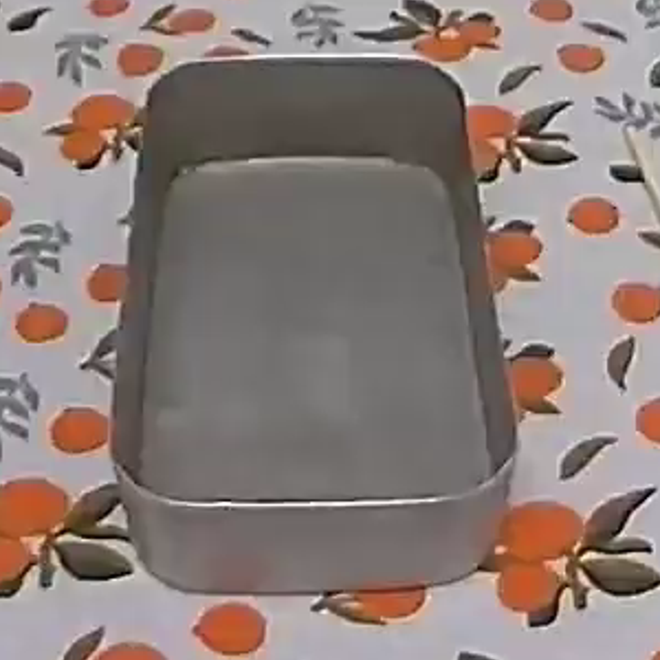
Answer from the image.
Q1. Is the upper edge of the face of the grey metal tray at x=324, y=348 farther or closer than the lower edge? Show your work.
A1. Normal (right, down, forward): (0.01, -0.63, -0.78)
Result: farther

